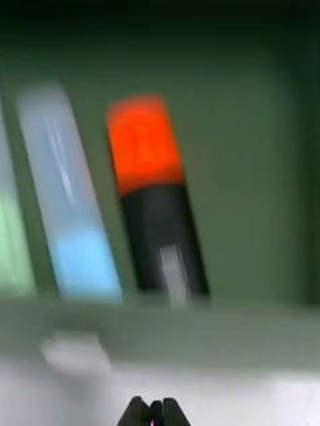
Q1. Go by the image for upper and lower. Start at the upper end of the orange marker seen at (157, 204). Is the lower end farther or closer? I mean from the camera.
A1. Closer.

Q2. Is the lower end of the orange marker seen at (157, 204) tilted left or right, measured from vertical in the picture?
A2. Right.

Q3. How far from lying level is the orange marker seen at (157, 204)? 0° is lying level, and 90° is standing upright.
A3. 3°.

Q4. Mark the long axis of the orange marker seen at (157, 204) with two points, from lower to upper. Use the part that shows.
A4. (173, 304) and (139, 97)

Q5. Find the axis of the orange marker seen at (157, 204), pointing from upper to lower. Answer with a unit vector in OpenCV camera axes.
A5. [0.14, 0.85, -0.52]

